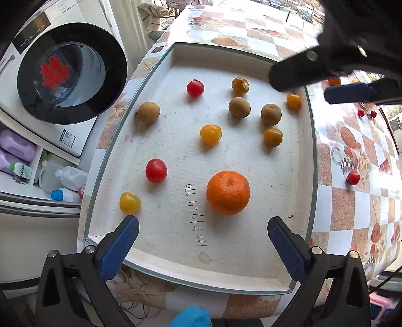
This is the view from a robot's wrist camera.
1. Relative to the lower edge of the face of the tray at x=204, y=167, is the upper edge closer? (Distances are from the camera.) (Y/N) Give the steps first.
Normal (right, down, forward): [0.00, -0.31, -0.95]
Result: N
